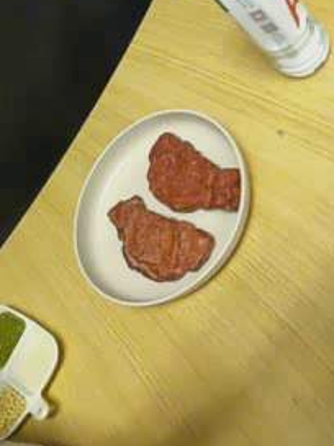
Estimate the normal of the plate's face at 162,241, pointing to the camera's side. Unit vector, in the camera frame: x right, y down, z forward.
[-0.53, -0.29, -0.80]
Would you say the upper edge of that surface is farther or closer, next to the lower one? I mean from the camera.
Farther
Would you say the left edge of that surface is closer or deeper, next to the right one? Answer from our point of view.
Deeper
